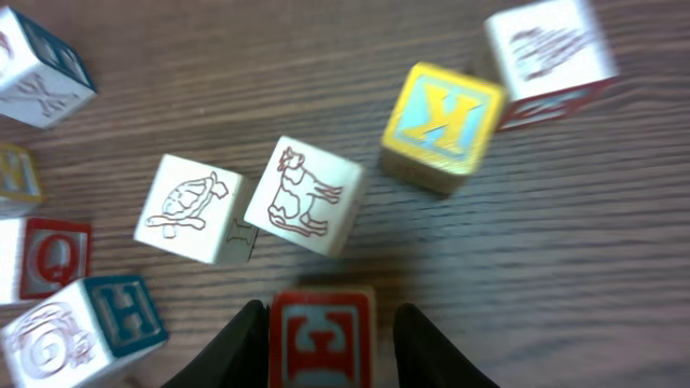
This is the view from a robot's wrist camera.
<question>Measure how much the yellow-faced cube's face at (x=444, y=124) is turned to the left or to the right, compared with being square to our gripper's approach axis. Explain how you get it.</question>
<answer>Normal (right, down, forward): x=-0.12, y=-0.17, z=-0.98
Fingers: x=0.00, y=-0.42, z=0.91
Result: Left by 9°.</answer>
